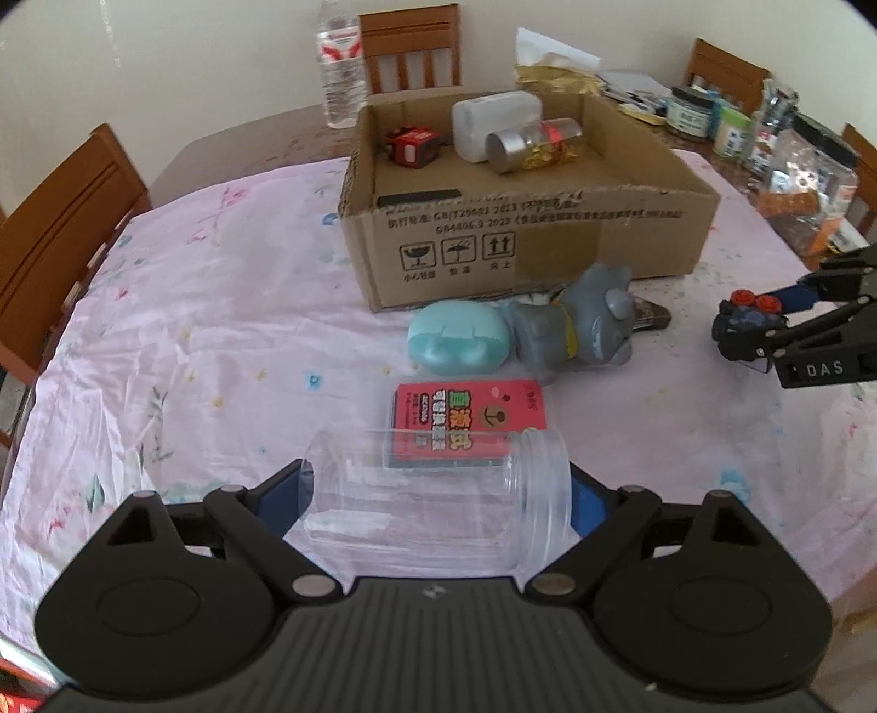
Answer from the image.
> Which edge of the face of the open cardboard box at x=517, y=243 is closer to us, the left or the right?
left
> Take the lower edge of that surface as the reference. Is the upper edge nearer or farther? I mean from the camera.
nearer
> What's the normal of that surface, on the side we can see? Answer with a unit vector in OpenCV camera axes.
x=0.13, y=0.77, z=-0.62
